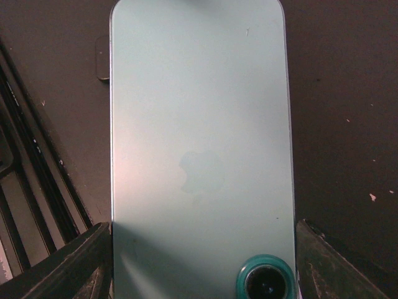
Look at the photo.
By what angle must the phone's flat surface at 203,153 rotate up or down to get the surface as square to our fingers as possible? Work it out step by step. Normal (right, down, forward): (0.00, -0.07, -1.00)
Fingers: (0.01, -0.43, 0.90)
Result: turn it down by 30 degrees
